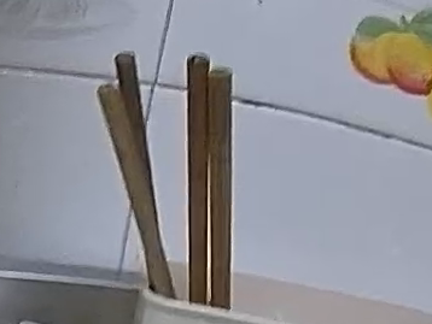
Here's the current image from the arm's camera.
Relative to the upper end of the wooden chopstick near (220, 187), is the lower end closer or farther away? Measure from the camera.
Farther away.
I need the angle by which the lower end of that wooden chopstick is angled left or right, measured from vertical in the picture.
0°.
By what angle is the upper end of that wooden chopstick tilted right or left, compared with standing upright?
Left by 11°.
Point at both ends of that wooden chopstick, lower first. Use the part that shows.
(220, 308) and (219, 68)
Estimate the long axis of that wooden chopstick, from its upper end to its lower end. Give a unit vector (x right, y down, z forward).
(0.00, 0.89, 0.45)
